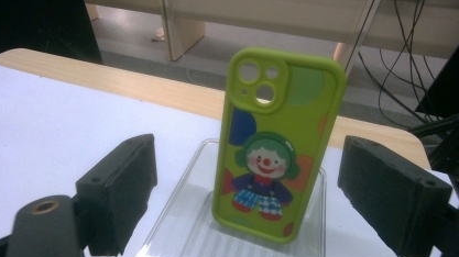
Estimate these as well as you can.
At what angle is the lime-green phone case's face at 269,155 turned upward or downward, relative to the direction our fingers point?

4 degrees down

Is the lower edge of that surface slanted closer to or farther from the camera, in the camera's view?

farther

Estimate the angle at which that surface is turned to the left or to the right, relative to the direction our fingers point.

16 degrees left

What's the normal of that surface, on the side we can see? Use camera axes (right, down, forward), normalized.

x=-0.26, y=0.35, z=-0.90

